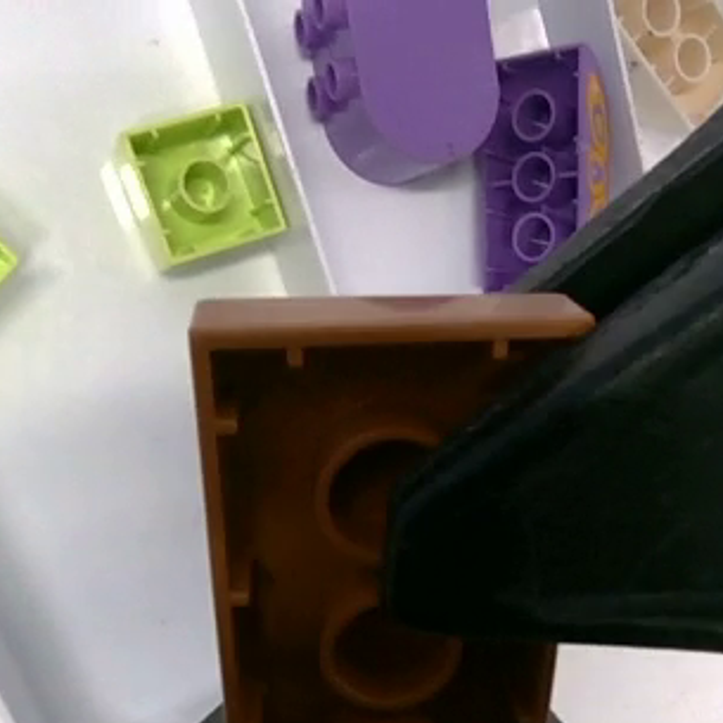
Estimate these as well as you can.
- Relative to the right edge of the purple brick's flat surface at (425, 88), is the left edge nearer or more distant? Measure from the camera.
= Nearer.
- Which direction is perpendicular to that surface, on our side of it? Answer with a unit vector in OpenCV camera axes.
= (0.33, -0.01, -0.94)
